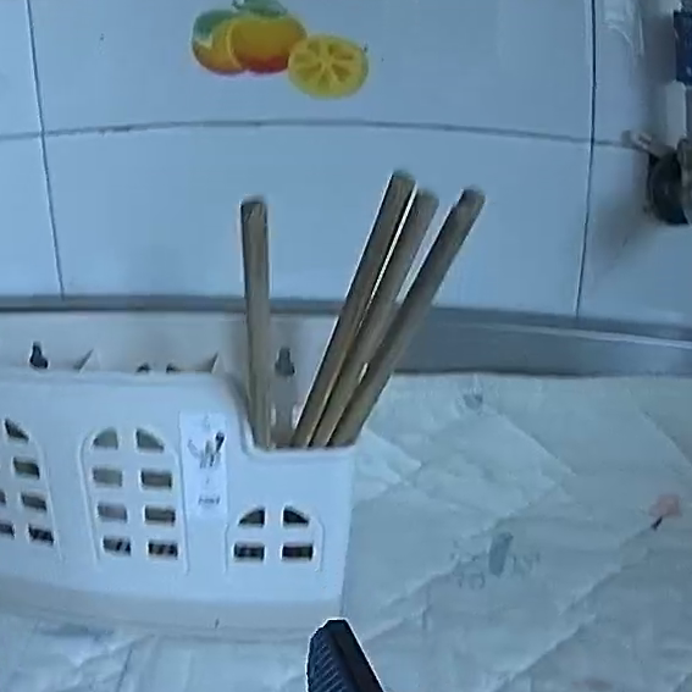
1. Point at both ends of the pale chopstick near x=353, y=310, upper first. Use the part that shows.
x=405, y=173 and x=296, y=447
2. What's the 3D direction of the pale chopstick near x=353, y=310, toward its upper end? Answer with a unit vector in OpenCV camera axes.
(0.28, -0.67, -0.69)
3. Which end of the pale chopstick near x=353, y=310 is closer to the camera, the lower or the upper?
The upper end.
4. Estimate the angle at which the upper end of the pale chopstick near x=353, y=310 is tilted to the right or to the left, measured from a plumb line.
16° to the right.
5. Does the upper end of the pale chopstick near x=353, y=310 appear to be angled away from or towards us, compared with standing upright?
Towards us.
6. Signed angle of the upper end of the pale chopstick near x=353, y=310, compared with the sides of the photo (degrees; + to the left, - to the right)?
-22
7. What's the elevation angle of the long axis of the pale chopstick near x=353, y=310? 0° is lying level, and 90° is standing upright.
63°.
